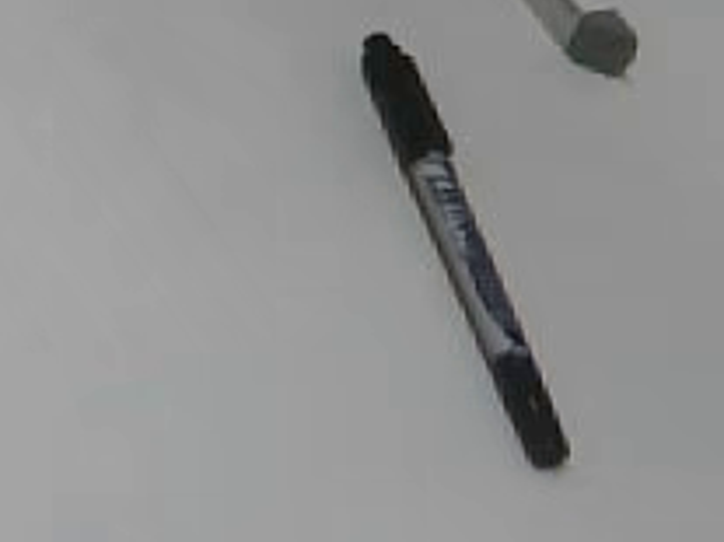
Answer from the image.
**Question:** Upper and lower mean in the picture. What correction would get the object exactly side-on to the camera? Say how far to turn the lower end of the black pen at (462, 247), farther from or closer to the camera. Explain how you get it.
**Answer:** Ends: lower (553, 467); upper (374, 35)
Axis, upper to lower (right, down, forward): [0.26, 0.78, -0.57]
Result: turn it 35 degrees farther from the camera

